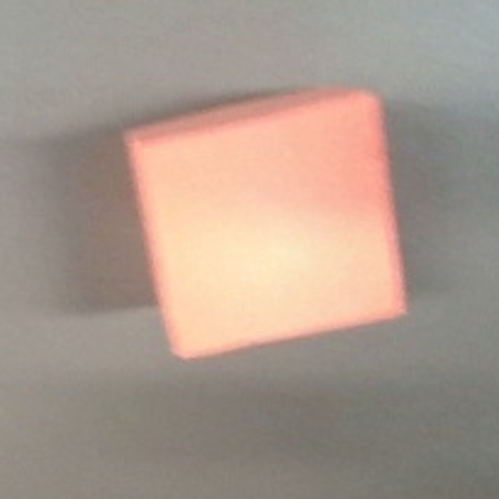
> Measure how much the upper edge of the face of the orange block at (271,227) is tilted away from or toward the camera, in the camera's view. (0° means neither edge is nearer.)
toward the camera by 9 degrees
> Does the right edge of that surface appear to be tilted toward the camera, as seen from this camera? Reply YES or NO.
NO
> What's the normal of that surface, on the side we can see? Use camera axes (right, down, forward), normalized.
(0.17, 0.18, -0.97)
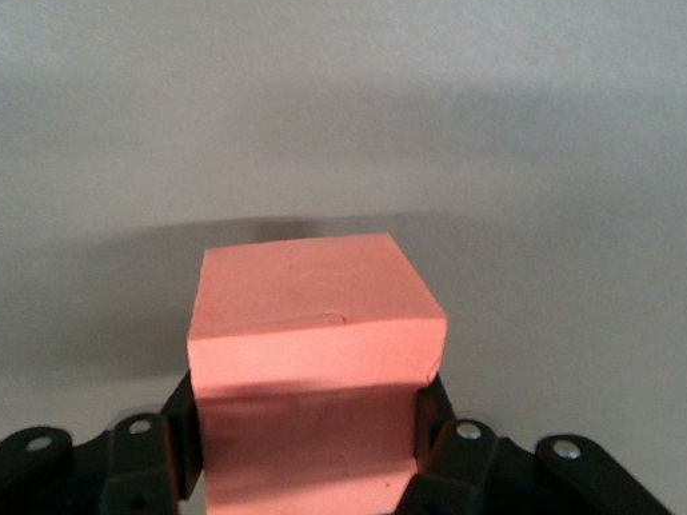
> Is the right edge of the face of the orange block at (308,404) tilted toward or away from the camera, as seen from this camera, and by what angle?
away from the camera by 8 degrees
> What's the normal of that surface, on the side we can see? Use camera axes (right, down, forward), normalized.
(0.16, 0.43, -0.89)
